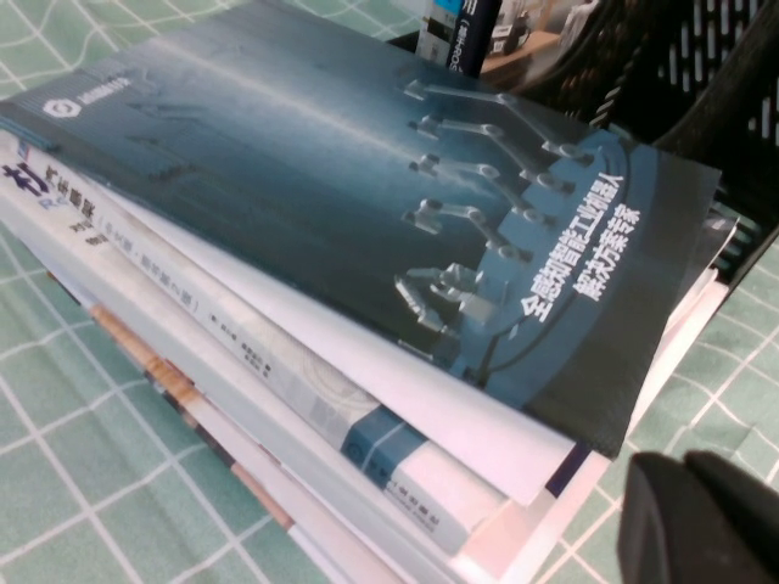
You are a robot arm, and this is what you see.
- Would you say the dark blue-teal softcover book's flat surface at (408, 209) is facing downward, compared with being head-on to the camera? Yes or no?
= No
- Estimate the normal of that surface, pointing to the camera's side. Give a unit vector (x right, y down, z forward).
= [0.19, -0.70, -0.69]
